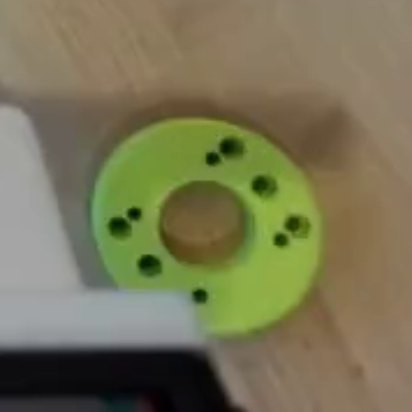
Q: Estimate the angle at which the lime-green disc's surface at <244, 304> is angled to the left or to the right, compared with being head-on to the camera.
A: 12° right
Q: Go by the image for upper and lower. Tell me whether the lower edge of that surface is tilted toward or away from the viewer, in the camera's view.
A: away
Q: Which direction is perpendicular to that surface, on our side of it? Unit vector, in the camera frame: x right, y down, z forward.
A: x=0.19, y=0.12, z=-0.98
